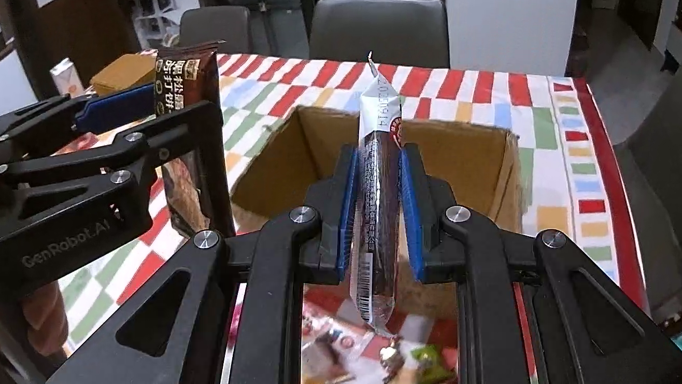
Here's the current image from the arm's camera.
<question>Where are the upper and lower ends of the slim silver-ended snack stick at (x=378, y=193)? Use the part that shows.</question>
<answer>(x=383, y=53) and (x=373, y=331)</answer>
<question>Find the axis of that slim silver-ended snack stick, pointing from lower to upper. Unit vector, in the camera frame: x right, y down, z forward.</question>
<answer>[0.07, -0.99, 0.10]</answer>
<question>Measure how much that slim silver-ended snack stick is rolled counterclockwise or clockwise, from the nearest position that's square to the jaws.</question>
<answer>CW by 3 degrees</answer>
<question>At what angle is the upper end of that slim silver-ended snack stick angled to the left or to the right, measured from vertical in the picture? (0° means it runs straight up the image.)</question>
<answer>right by 2 degrees</answer>
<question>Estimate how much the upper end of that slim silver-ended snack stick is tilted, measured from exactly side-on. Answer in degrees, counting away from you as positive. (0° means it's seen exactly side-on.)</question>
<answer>7</answer>
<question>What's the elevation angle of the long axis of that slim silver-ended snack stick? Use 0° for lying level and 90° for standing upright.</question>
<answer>31 degrees</answer>
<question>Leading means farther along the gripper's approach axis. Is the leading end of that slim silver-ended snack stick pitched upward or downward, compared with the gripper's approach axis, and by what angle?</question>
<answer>up by 47 degrees</answer>
